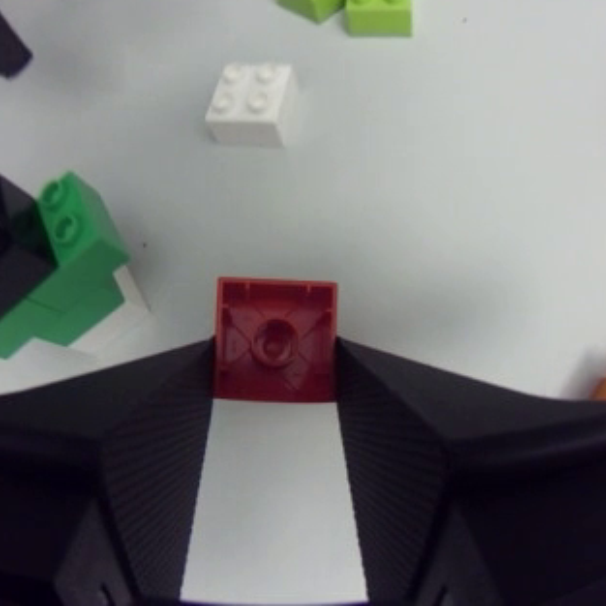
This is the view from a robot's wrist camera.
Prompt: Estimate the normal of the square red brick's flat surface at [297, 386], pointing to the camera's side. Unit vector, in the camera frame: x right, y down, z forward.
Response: (-0.01, -0.13, -0.99)

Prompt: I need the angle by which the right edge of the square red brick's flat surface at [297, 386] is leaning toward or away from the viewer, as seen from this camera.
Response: toward the viewer by 1°

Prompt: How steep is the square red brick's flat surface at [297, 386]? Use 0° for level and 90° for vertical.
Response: 12°

